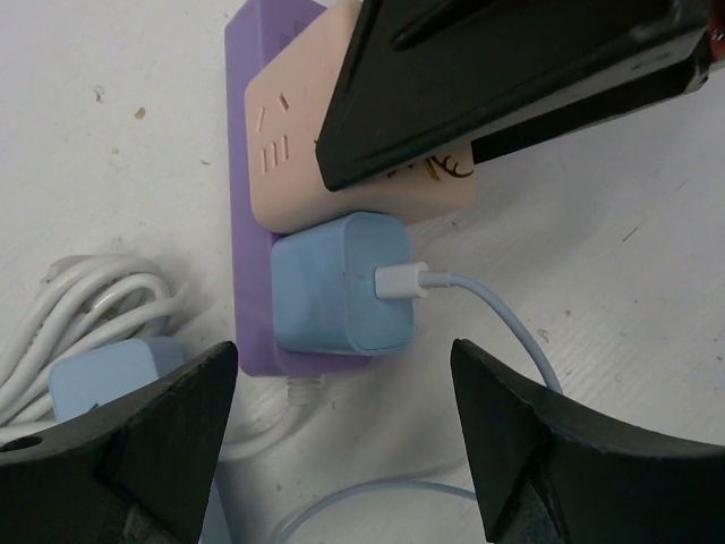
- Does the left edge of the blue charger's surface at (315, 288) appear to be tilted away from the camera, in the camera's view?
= yes
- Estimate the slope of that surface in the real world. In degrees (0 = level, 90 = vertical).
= 44°
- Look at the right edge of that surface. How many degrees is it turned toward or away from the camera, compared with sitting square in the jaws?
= toward the camera by 48°
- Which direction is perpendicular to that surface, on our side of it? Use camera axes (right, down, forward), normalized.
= [-0.75, -0.01, -0.66]
